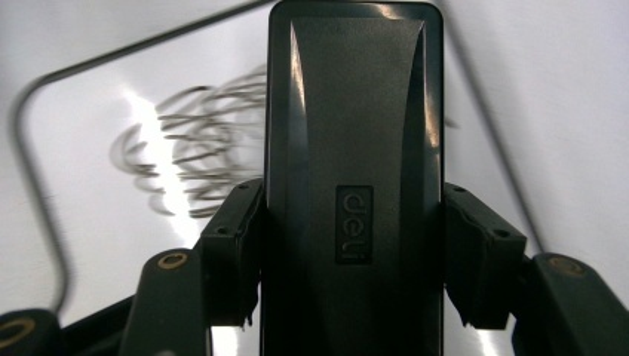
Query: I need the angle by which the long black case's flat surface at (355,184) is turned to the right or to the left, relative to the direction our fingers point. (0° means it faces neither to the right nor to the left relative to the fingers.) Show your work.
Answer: Normal (right, down, forward): [-0.01, -0.06, -1.00]
Fingers: [-0.01, -0.29, 0.96]
Result: to the left by 1°
